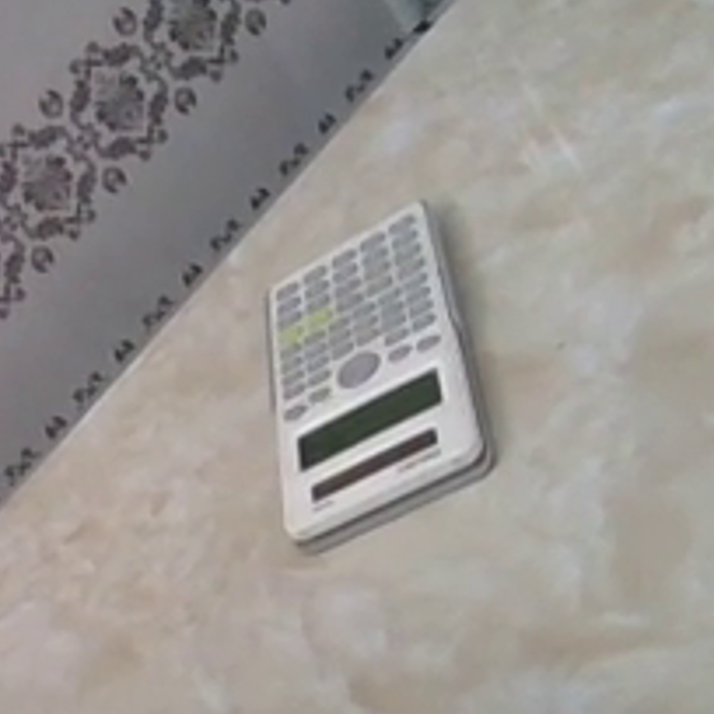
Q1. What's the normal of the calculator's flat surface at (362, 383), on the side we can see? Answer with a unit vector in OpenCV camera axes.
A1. (-0.50, -0.67, -0.56)

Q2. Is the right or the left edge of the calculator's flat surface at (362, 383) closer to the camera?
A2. the right edge

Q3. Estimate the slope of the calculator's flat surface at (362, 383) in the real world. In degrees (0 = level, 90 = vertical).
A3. 1°

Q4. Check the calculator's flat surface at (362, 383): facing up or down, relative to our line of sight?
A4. up

